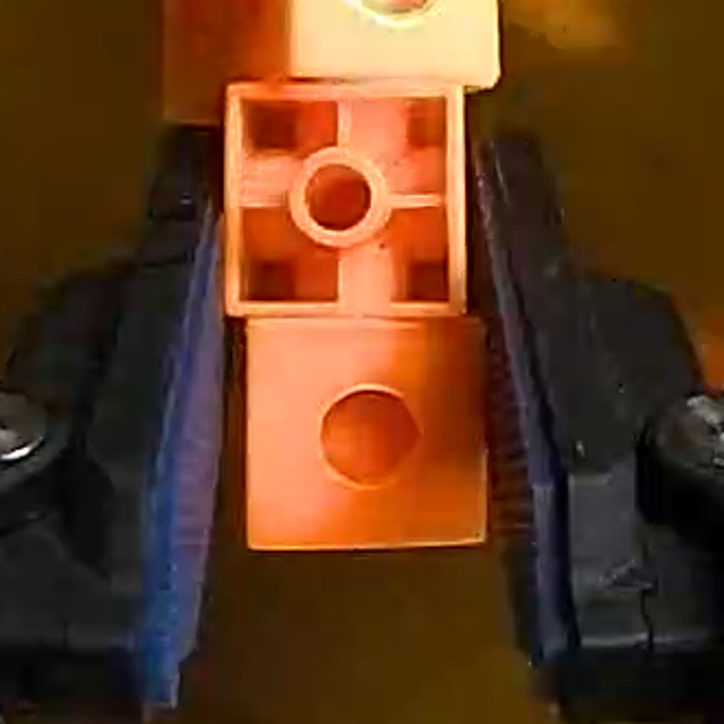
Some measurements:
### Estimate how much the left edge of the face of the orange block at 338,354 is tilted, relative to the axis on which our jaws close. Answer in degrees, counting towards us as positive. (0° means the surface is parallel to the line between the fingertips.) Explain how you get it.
Normal (right, down, forward): (0.08, 0.14, -0.99)
Line between the fingertips: (1.00, 0.00, 0.02)
Result: 4

